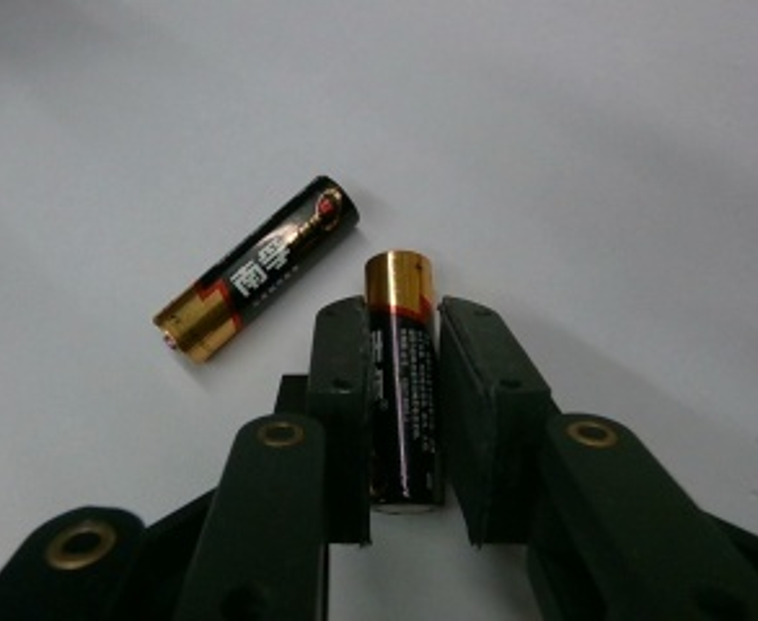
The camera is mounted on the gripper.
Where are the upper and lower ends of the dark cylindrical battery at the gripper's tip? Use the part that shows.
[399, 251] and [405, 511]
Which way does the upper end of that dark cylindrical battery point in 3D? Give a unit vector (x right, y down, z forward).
(-0.01, -0.94, 0.34)
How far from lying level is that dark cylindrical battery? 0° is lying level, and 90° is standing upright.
7 deg
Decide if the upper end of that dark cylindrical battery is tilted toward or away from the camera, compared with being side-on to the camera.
away
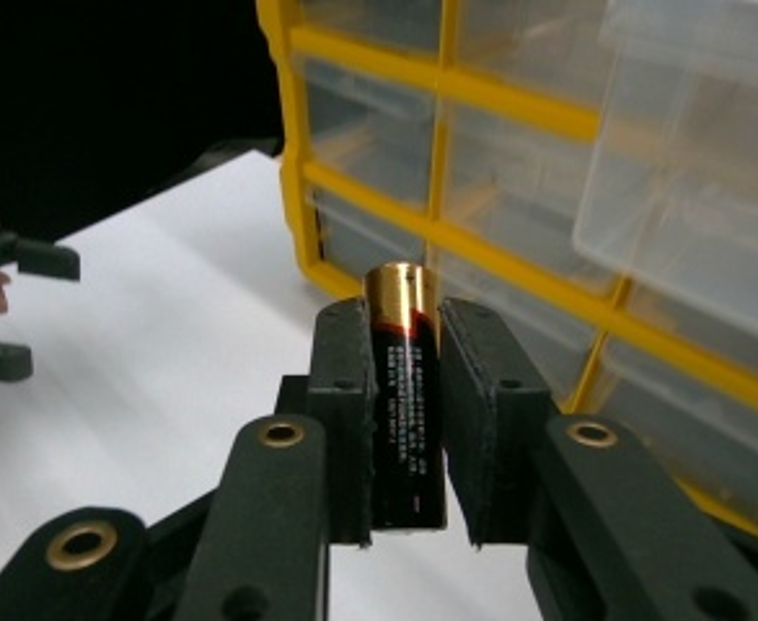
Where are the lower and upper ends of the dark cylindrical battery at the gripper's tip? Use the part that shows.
[412, 528] and [402, 264]
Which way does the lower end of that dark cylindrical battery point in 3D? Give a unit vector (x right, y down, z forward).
(0.01, 0.89, -0.45)
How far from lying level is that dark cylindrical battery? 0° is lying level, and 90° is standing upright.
21 deg
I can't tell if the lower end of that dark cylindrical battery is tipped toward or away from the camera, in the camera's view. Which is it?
toward
